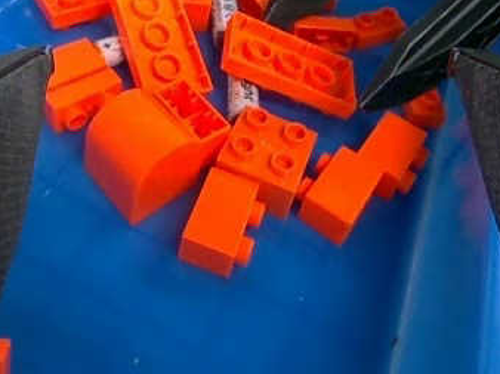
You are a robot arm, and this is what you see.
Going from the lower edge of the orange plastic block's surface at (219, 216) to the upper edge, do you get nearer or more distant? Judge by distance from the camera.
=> more distant
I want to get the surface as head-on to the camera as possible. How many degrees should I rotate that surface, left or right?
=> turn it left by 7 deg
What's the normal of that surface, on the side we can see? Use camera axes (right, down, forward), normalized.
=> x=0.13, y=-0.56, z=-0.82
